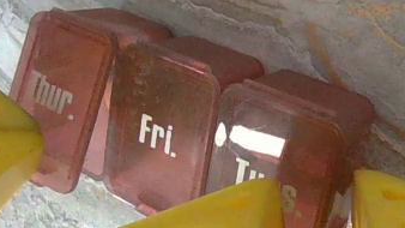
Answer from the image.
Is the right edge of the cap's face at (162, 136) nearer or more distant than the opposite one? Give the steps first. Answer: Normal (right, down, forward): x=-0.58, y=0.26, z=-0.77
Result: nearer
